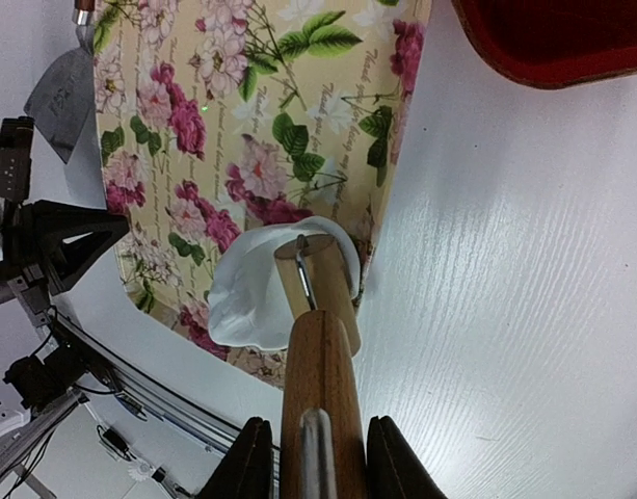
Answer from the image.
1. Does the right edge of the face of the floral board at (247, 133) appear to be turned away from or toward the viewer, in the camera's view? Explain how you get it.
Normal (right, down, forward): x=-0.40, y=0.46, z=-0.79
Result: toward the viewer
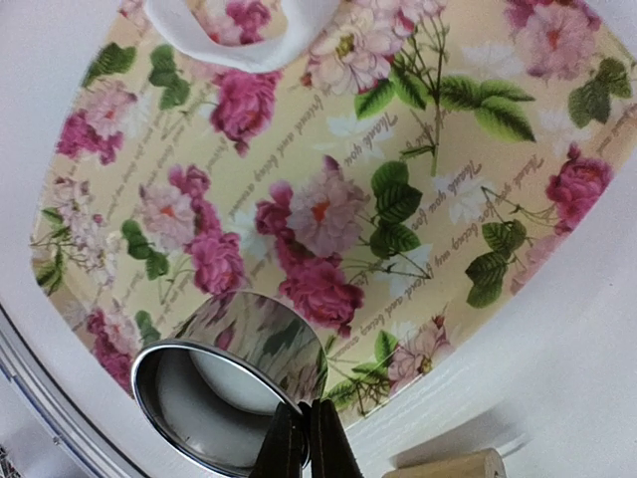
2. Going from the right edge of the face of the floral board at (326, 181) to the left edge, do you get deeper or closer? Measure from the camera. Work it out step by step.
Normal (right, down, forward): x=-0.24, y=0.23, z=-0.94
Result: deeper
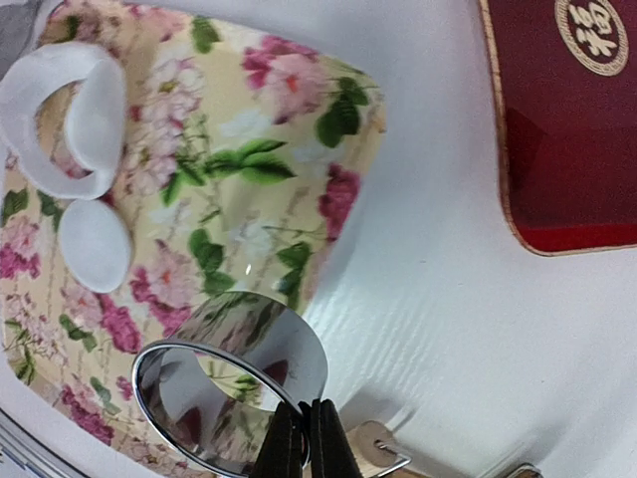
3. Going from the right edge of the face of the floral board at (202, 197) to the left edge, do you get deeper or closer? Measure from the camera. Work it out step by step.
Normal (right, down, forward): x=-0.08, y=0.22, z=-0.97
Result: deeper
